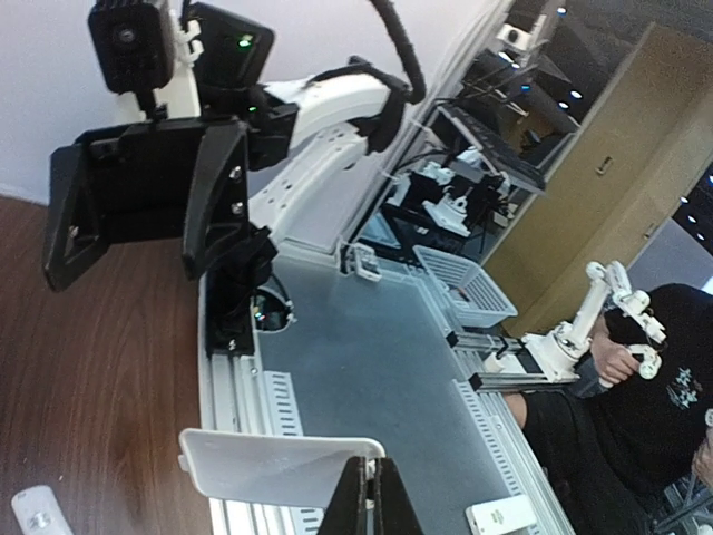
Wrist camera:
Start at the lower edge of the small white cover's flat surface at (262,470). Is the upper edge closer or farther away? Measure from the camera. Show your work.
Normal (right, down, forward): [0.01, 0.21, -0.98]
Result: closer
